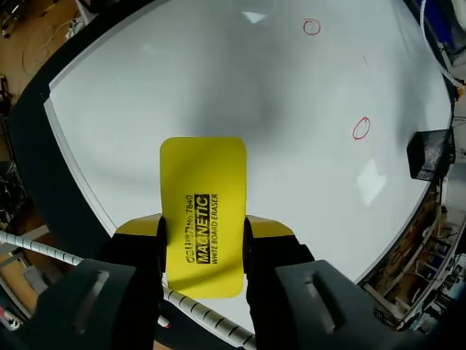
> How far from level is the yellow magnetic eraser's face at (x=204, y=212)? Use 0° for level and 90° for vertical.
7°
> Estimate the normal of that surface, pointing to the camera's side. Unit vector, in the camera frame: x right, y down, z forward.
(0.13, 0.03, -0.99)
